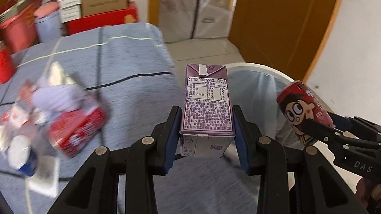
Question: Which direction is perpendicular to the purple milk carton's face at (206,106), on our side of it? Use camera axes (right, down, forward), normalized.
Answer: x=-0.02, y=-0.46, z=-0.89

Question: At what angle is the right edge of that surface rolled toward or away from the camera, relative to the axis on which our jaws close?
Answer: Away by 3 degrees

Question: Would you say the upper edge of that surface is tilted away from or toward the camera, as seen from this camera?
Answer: Away

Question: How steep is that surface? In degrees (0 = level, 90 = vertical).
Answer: 14 degrees

